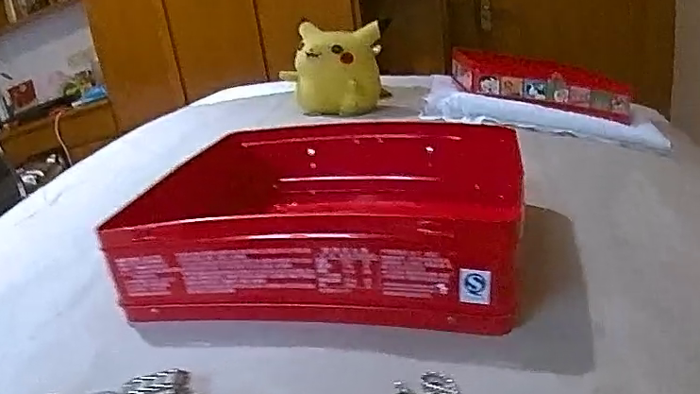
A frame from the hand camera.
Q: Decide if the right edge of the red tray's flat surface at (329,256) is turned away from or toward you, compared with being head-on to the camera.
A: Toward
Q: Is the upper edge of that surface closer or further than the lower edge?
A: Closer
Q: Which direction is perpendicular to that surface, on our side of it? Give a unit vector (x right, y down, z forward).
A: [-0.23, 0.32, -0.92]
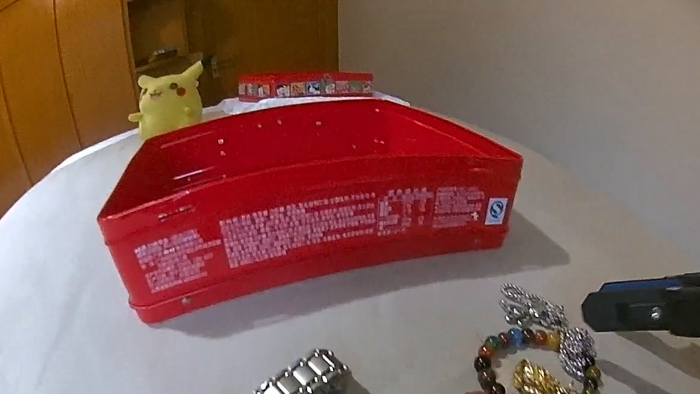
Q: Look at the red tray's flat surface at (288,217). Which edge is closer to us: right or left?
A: Left
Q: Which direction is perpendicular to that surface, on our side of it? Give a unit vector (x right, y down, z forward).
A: [0.34, 0.34, -0.88]
